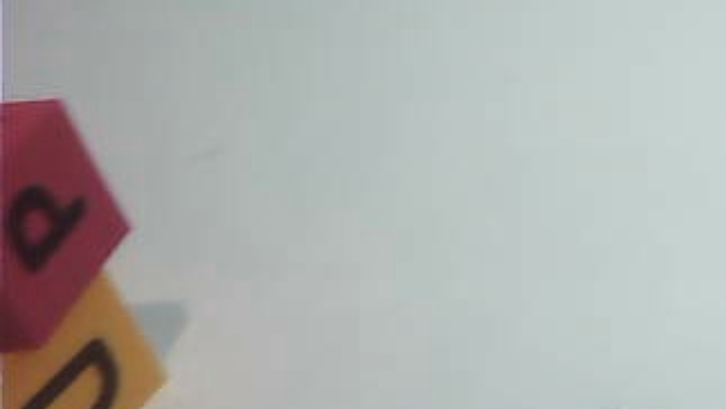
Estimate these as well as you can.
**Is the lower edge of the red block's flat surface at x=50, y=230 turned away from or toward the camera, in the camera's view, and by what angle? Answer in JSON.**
{"direction": "toward", "degrees": 3}

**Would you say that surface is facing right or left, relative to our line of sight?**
Right

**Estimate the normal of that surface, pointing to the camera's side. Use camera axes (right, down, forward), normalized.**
x=0.89, y=-0.05, z=-0.46

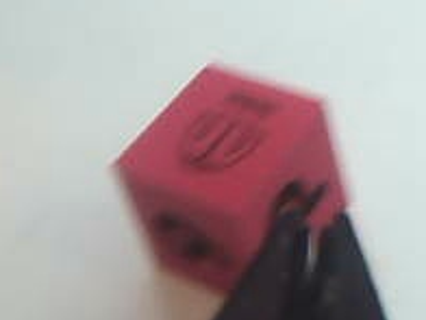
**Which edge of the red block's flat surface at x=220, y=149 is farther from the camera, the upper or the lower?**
The upper edge

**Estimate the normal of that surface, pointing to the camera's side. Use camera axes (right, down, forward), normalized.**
x=-0.23, y=-0.66, z=-0.71

